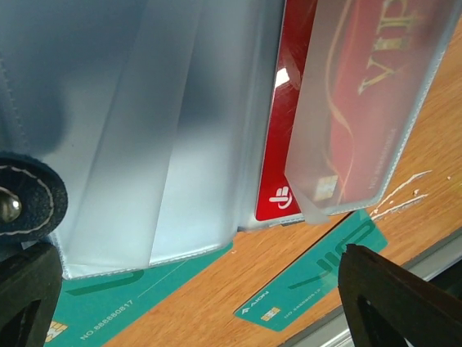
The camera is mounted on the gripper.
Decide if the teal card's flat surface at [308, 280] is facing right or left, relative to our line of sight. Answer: right
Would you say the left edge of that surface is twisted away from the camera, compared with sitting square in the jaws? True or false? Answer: false
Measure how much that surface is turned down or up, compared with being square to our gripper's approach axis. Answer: down by 7 deg
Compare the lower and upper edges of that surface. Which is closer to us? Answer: the upper edge
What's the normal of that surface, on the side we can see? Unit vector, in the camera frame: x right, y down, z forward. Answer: x=0.42, y=0.57, z=-0.71
